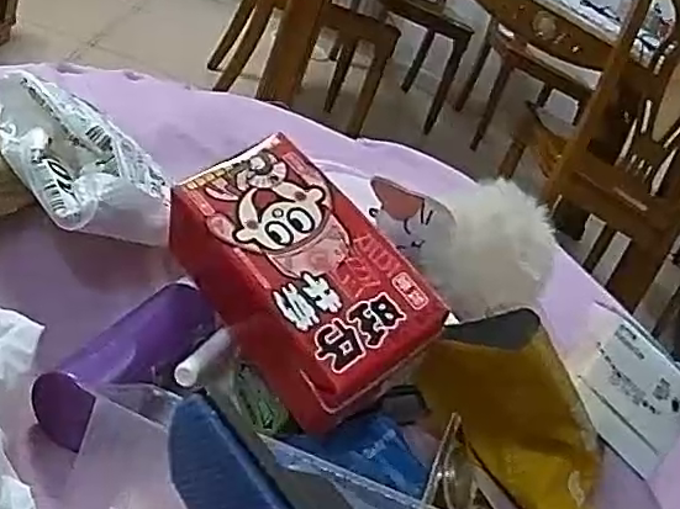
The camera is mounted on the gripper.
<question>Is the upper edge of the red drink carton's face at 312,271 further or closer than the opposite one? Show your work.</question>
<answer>Normal (right, down, forward): x=0.25, y=-0.60, z=-0.76
Result: Further</answer>
